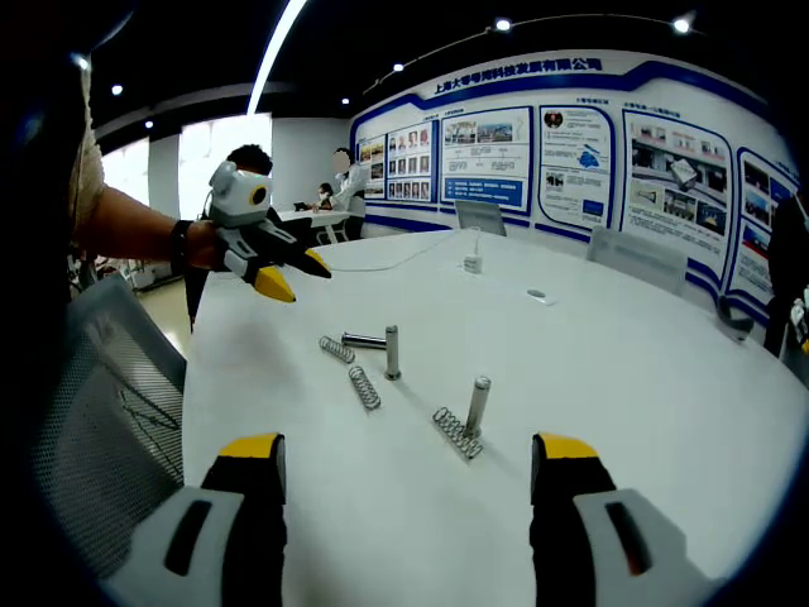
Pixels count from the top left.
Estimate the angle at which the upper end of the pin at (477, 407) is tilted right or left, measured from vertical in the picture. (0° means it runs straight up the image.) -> 13 deg right.
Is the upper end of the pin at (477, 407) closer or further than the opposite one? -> Closer.
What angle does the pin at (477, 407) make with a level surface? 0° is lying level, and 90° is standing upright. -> 89 deg.
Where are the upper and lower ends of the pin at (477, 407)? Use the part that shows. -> (484, 376) and (469, 437)
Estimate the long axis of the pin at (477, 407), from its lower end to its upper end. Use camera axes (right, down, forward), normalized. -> (0.00, -0.92, -0.40)
